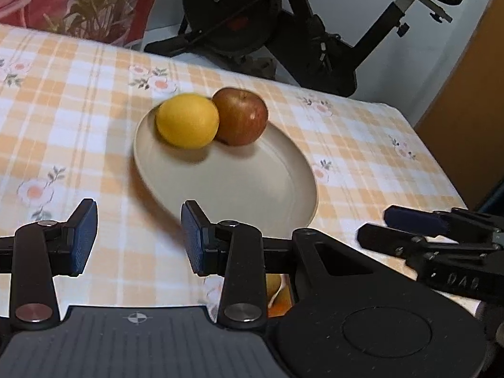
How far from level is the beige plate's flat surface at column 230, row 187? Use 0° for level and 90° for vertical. 1 degree
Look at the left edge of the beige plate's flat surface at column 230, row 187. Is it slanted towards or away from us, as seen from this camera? towards
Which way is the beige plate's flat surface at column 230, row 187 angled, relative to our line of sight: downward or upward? up
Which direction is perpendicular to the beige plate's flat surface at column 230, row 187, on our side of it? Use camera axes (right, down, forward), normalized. (0.43, -0.60, -0.67)
